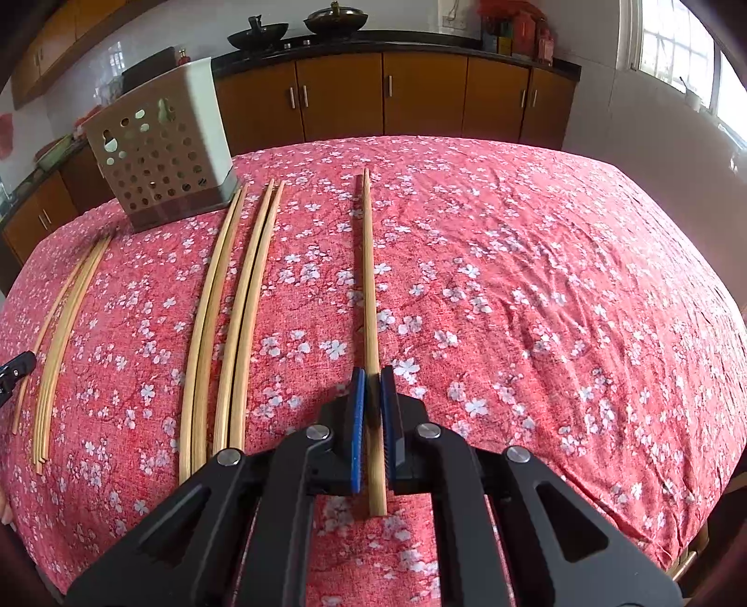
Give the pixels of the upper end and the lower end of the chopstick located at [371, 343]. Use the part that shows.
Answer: [366, 168] and [377, 516]
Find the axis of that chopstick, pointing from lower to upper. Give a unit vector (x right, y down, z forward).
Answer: [-0.03, -0.78, 0.63]
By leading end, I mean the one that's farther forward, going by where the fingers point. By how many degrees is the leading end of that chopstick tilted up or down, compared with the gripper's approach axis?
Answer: Up by 36 degrees.
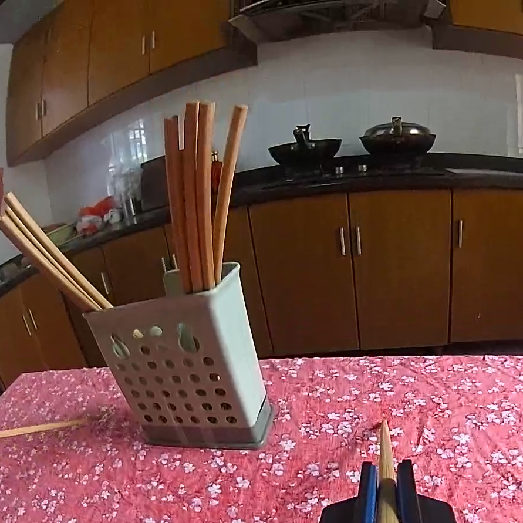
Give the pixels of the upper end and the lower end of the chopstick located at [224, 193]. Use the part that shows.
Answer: [241, 105] and [215, 283]
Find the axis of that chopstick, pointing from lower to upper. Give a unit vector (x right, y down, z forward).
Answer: [0.13, -0.79, -0.59]
